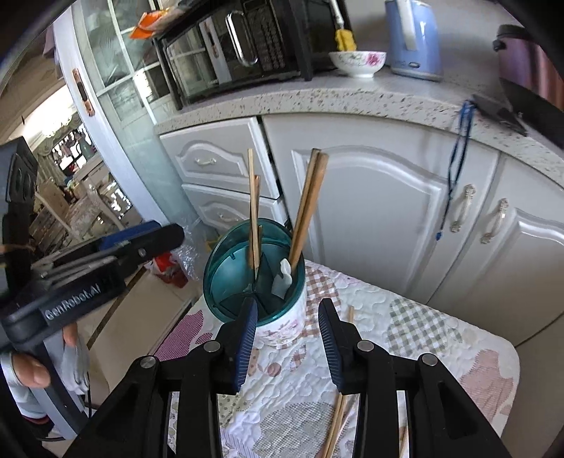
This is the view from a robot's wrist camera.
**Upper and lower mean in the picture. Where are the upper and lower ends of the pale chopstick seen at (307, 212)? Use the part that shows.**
(324, 153) and (290, 272)

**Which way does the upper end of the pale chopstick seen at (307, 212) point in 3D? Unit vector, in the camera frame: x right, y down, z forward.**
x=0.17, y=-0.80, z=-0.58

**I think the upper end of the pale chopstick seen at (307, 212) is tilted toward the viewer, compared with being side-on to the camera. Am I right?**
Yep.

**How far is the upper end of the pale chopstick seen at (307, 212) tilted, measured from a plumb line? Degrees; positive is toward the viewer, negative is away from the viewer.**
-8

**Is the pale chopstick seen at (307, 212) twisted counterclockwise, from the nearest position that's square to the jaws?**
Nope.

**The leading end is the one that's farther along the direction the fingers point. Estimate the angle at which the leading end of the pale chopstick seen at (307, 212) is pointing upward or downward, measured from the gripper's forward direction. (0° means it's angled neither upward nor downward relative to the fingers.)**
Downward by 64°.

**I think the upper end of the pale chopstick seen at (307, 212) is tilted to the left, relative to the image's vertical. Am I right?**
Nope.

